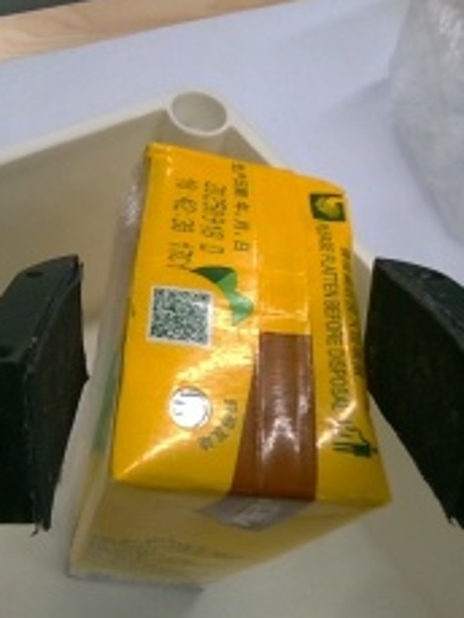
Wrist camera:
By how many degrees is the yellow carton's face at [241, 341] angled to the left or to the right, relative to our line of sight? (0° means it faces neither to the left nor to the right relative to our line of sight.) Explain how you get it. Normal (right, down, forward): (0.25, -0.48, -0.84)
Result: 17° right
